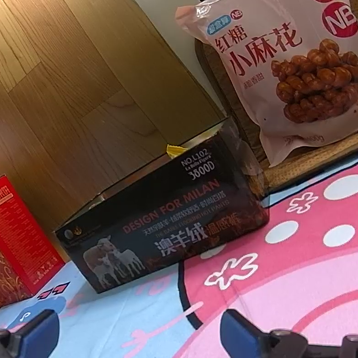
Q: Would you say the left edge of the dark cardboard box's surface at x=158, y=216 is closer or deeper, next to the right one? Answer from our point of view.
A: Deeper.
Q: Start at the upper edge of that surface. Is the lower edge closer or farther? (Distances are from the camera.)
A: Farther.
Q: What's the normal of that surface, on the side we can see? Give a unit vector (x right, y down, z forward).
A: x=-0.23, y=0.31, z=-0.92
